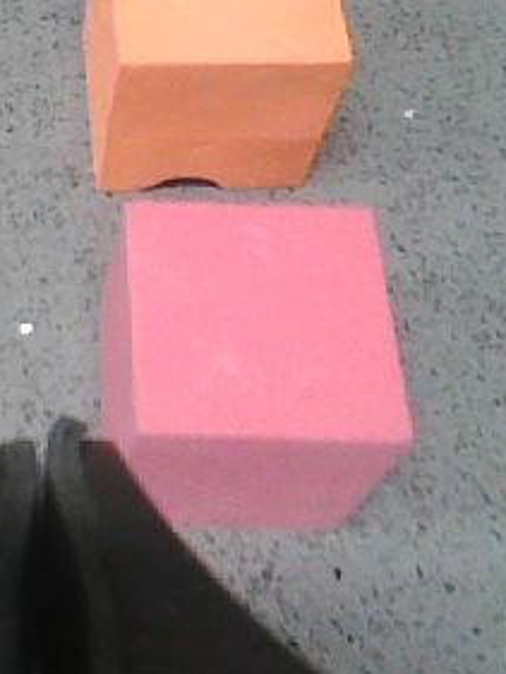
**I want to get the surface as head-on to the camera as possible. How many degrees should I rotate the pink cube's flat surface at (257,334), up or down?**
Turn it down by 27°.

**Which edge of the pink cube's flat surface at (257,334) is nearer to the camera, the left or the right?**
The left edge.

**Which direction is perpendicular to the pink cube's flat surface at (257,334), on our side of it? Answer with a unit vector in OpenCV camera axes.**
[0.20, -0.45, -0.87]

